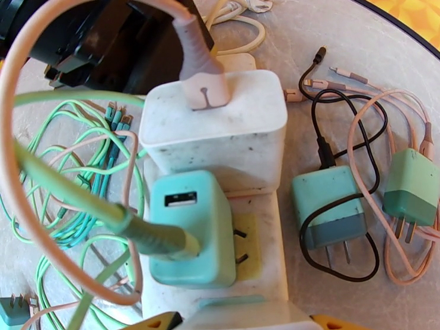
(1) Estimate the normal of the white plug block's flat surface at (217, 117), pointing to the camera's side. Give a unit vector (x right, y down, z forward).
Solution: [-0.17, -0.40, -0.90]
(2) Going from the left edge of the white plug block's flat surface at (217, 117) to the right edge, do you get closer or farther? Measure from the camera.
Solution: closer
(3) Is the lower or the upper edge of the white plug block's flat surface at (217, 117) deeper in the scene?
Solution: upper
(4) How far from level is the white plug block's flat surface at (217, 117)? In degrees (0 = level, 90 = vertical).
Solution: 4°
